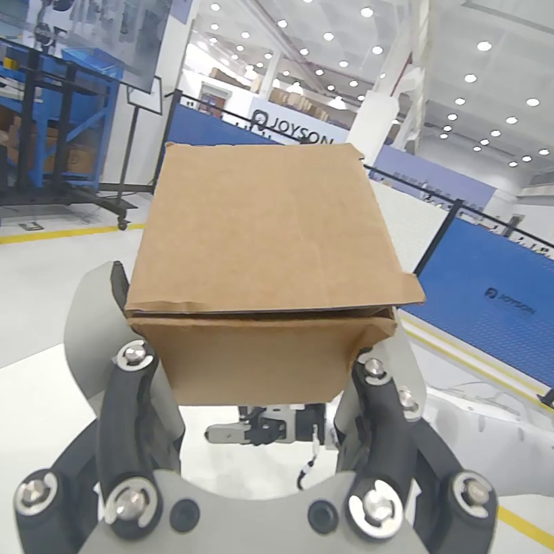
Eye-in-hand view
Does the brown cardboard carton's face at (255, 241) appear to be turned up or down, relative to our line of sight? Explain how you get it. Normal (right, down, forward): [0.09, -0.59, -0.80]
Result: up
